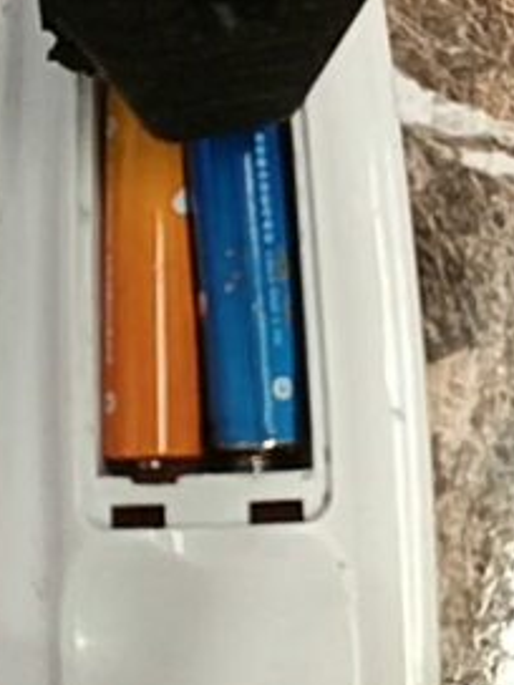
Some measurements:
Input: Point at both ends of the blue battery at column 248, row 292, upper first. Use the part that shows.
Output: column 236, row 132 and column 260, row 452
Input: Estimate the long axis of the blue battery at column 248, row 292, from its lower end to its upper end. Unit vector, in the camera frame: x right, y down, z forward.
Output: [-0.07, -0.99, 0.12]
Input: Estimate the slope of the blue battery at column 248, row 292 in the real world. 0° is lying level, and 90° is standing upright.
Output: 2°.
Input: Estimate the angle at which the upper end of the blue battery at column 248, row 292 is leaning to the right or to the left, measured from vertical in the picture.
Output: 4° to the left.
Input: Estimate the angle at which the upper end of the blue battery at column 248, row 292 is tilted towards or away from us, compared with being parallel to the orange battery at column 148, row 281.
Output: 2° towards us.
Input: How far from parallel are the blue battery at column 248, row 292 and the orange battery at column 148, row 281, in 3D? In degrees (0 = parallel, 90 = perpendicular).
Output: 2°.
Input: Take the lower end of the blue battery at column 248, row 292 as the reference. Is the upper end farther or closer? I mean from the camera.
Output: Farther.
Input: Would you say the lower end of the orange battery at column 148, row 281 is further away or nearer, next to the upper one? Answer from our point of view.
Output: Nearer.
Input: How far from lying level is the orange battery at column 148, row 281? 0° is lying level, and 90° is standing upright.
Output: 0°.
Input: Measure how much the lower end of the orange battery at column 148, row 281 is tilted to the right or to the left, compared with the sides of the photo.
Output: 3° to the right.
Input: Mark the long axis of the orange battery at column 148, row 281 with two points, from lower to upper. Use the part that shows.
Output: column 159, row 472 and column 138, row 90
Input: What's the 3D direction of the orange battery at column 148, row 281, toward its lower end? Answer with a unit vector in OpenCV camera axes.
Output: [0.08, 0.98, -0.16]
